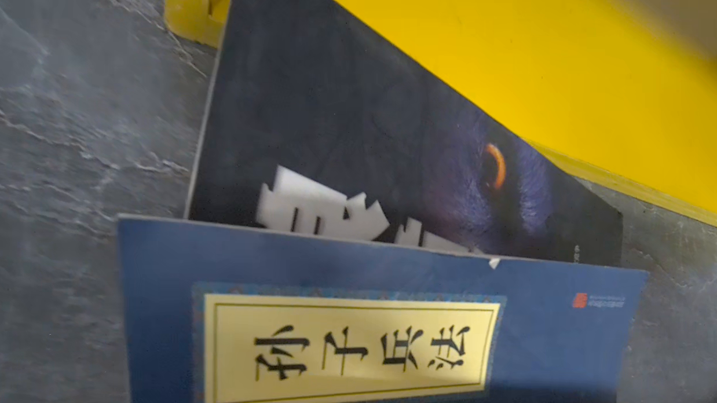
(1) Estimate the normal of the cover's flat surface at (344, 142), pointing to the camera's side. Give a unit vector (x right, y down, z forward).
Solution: [0.50, -0.21, -0.84]
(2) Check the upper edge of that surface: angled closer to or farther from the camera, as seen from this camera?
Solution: Farther from the camera
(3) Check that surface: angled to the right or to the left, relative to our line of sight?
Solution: To the right
